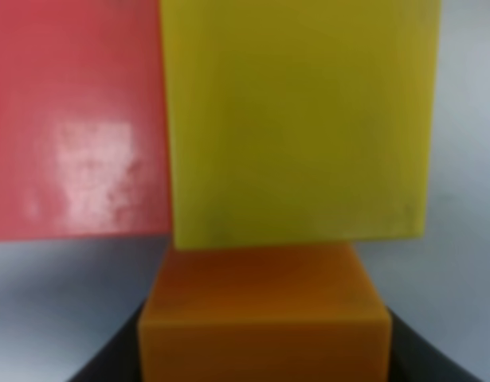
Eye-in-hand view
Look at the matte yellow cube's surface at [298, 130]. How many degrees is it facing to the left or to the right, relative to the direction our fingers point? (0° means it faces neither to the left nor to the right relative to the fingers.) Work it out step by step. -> Normal (right, down, forward): x=0.03, y=0.18, z=-0.98
Fingers: x=-0.03, y=-0.38, z=0.93
Result: 0 deg
